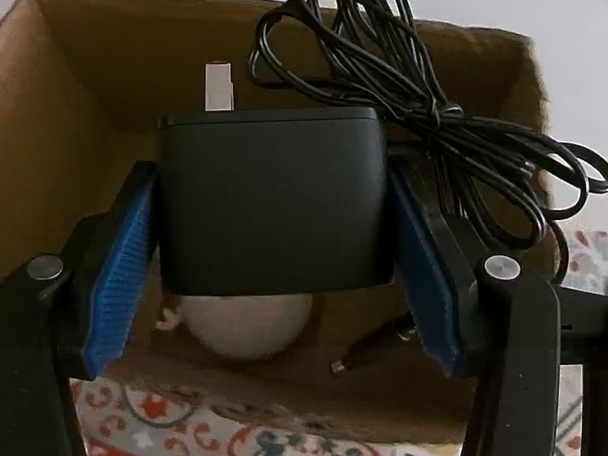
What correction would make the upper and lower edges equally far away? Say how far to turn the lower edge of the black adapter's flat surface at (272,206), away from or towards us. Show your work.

Normal (right, down, forward): (0.07, 0.07, -0.99)
Result: turn it 2° towards us

